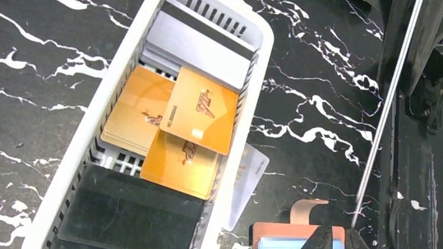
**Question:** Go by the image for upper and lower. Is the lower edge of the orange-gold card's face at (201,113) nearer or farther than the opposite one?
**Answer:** nearer

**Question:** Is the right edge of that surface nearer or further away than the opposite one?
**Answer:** further away

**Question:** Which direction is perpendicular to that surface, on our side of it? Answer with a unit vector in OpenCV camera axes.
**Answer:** [0.40, -0.64, -0.66]

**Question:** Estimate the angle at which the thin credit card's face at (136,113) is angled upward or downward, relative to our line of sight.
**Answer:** 26° upward

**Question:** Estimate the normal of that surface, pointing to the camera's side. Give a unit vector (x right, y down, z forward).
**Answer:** [0.32, -0.42, -0.85]

